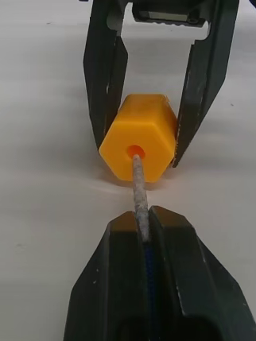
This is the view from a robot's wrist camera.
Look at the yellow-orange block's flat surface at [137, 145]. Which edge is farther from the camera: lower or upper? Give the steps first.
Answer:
Normal (right, down, forward): x=-0.18, y=0.57, z=-0.81
Result: lower
